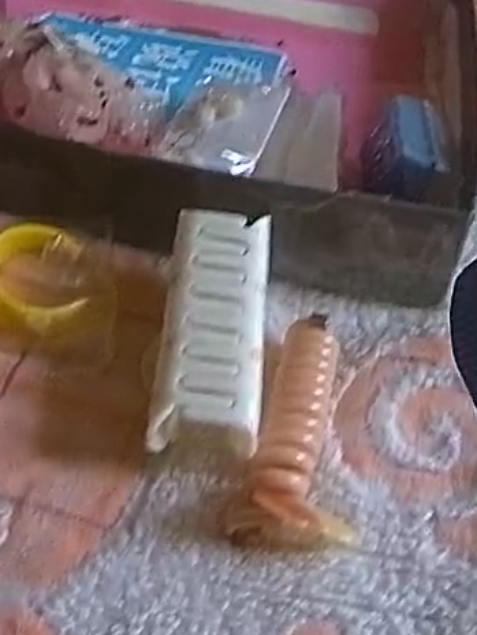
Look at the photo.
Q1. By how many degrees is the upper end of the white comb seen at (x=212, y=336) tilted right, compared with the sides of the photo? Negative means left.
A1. 6

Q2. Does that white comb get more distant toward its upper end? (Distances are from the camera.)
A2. yes

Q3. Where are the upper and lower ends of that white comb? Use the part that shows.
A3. (x=224, y=212) and (x=200, y=459)

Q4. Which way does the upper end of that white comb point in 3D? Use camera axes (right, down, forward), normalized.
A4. x=0.06, y=-0.86, z=0.51

